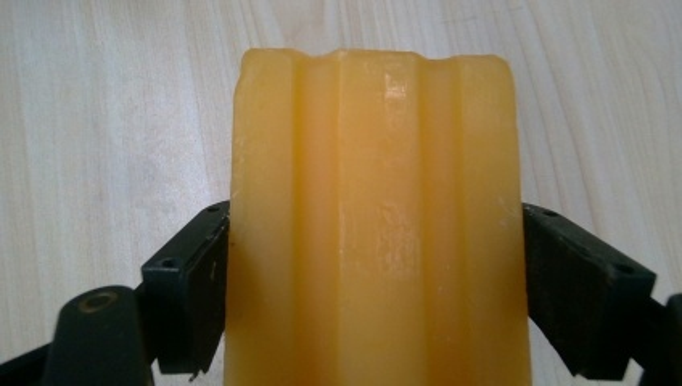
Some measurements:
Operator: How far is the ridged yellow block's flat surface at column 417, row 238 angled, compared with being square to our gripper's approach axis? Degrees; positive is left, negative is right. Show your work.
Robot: Normal (right, down, forward): [0.05, -0.05, -1.00]
Fingers: [-0.01, -0.31, 0.95]
Result: -3
